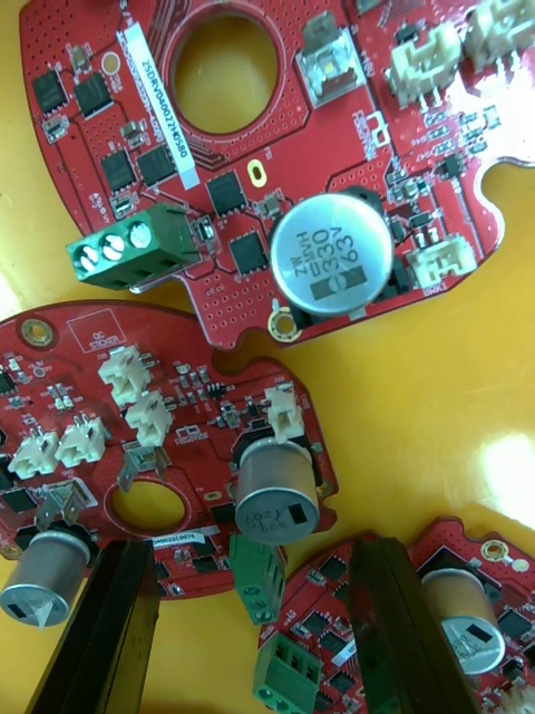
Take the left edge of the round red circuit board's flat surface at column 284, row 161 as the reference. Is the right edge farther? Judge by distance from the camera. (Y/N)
N
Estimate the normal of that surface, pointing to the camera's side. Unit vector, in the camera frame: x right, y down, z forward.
[-0.23, 0.22, -0.95]
